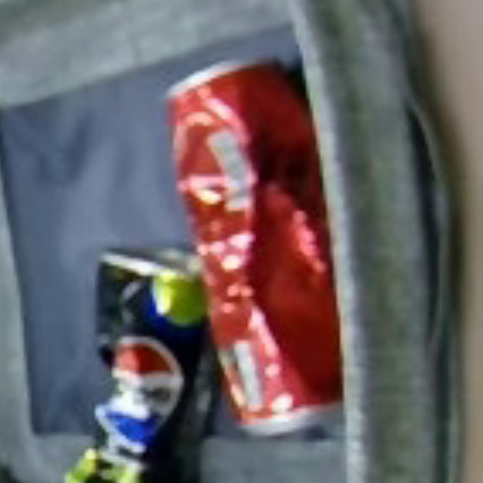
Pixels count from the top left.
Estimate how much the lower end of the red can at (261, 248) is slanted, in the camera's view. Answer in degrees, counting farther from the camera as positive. -9
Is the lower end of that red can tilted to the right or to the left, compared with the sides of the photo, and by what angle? Right by 10°
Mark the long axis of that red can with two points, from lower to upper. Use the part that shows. (286, 433) and (223, 66)
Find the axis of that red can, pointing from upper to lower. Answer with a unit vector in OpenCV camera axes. [0.16, 0.97, -0.16]
